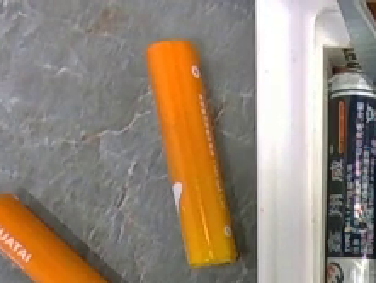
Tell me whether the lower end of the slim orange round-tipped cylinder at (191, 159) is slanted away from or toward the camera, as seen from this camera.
Toward the camera.
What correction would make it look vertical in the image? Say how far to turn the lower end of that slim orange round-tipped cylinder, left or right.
Turn it left by 12 degrees.
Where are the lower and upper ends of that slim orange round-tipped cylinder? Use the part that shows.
(213, 264) and (167, 42)
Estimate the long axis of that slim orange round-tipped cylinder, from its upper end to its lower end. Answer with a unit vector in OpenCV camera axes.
x=0.16, y=0.96, z=-0.21
